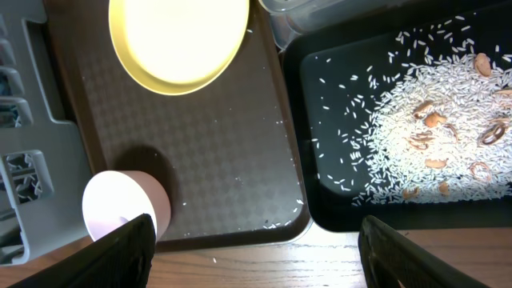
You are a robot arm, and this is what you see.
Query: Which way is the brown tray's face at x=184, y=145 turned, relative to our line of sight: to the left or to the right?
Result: to the left
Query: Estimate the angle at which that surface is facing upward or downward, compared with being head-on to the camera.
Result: downward by 10 degrees
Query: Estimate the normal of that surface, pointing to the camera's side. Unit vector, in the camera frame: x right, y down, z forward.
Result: x=-0.32, y=0.14, z=-0.94
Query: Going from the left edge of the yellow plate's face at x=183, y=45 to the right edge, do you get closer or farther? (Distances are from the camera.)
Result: closer
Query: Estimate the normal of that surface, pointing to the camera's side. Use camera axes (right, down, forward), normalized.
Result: x=-0.31, y=0.14, z=-0.94
